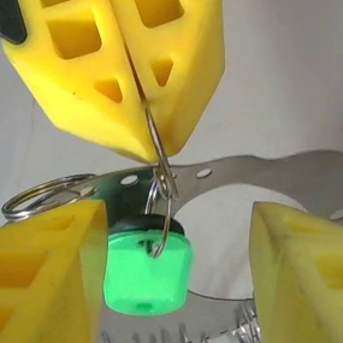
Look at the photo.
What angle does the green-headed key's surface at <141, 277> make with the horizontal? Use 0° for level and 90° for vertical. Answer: 60°
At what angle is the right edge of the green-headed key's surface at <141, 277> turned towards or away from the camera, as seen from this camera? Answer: 6° away
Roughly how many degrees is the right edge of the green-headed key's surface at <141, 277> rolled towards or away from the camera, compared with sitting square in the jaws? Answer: 8° away
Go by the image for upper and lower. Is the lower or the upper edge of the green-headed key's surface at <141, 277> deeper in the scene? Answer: lower
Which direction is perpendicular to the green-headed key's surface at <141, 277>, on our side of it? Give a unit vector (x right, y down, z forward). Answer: (0.13, 0.48, -0.87)
